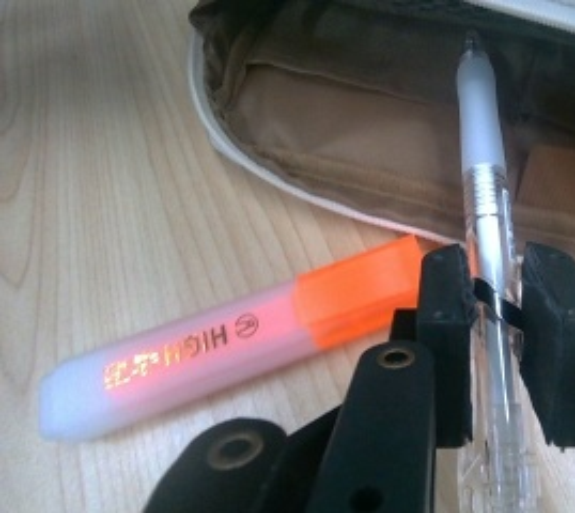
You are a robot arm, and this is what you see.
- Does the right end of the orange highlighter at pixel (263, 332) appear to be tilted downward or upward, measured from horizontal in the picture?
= up
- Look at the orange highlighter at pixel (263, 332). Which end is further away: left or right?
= left
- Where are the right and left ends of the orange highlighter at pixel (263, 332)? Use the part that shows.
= (427, 268) and (37, 421)
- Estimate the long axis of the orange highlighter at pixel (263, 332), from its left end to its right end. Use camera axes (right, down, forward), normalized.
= x=0.90, y=-0.36, z=-0.23
